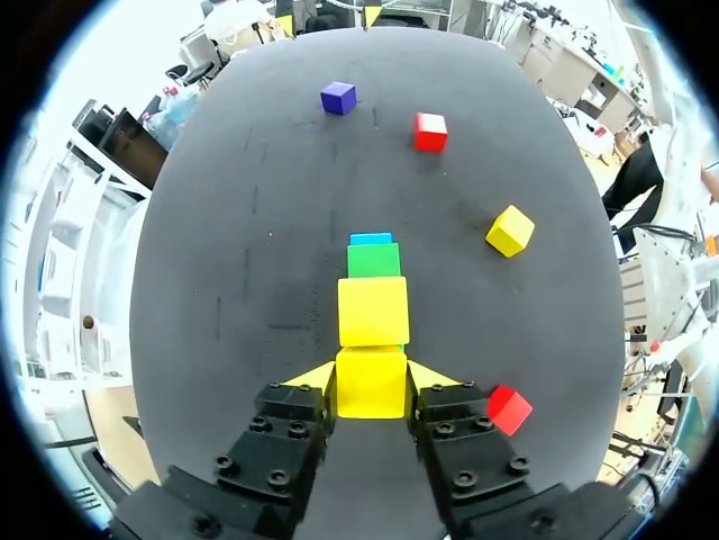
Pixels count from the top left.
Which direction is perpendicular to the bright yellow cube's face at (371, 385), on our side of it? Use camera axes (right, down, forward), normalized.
(-0.09, -0.08, -0.99)
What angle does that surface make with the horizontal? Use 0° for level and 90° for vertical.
9°
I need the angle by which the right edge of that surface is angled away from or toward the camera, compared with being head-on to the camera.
toward the camera by 3°
